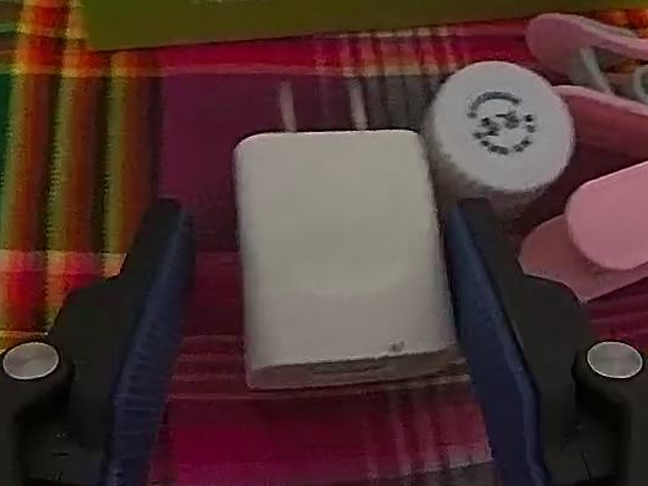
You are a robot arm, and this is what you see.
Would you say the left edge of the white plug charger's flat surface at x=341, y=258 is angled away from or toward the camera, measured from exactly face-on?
Toward
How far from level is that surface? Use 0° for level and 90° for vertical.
1°
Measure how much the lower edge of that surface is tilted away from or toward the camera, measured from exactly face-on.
Toward by 18°
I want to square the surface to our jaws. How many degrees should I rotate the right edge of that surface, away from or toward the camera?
Turn it toward the camera by 5°
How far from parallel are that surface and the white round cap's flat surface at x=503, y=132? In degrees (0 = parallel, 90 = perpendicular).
1°
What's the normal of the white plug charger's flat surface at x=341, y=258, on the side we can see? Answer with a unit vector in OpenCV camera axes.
[0.12, -0.33, -0.94]
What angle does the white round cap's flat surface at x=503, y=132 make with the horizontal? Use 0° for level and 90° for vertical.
0°
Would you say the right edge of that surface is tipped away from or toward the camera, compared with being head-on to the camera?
Away
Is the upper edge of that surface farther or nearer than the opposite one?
Farther
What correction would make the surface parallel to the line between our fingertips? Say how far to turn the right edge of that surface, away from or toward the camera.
Turn it toward the camera by 6°
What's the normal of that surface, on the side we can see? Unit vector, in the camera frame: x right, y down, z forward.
[0.13, -0.33, -0.93]
